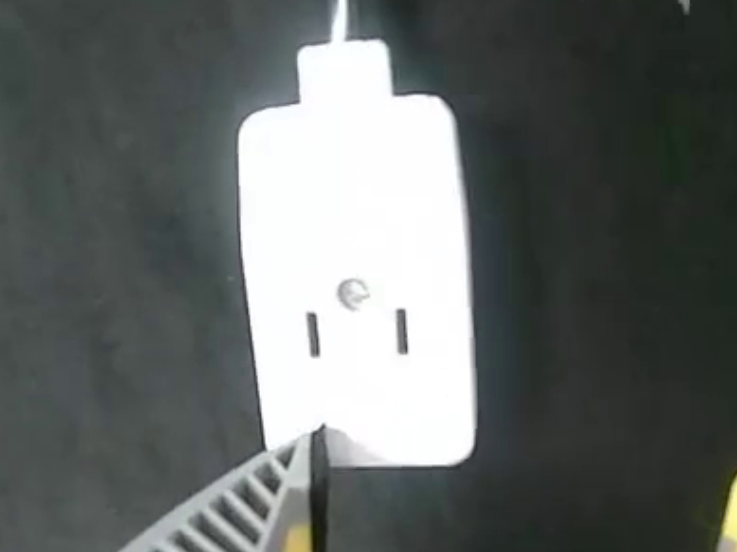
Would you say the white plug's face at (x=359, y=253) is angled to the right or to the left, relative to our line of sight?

Left.

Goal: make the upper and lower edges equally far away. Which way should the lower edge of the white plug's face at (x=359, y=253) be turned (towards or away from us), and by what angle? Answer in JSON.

{"turn": "towards", "degrees": 4}

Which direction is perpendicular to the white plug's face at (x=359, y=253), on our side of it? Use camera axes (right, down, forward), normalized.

x=-0.23, y=0.09, z=-0.97

